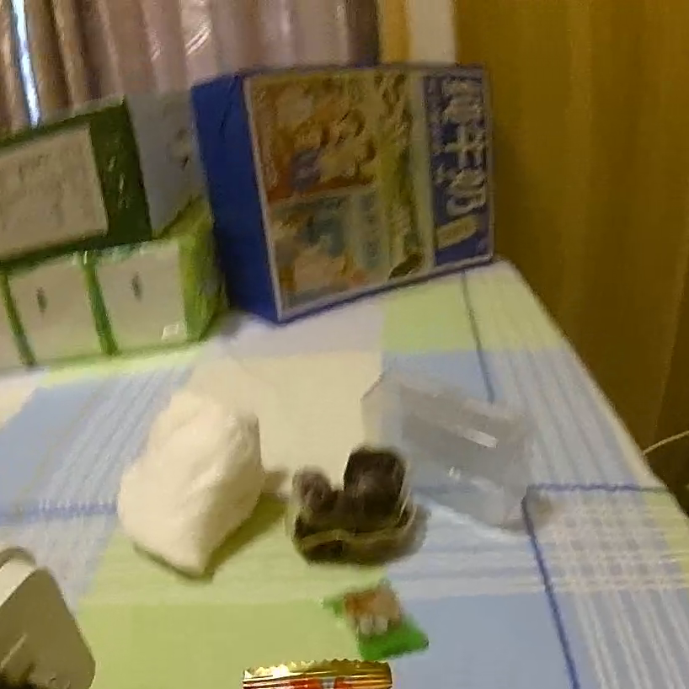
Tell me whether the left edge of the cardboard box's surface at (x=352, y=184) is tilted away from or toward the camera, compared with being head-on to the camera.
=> toward the camera
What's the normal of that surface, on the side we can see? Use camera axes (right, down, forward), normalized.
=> (0.59, 0.27, -0.76)
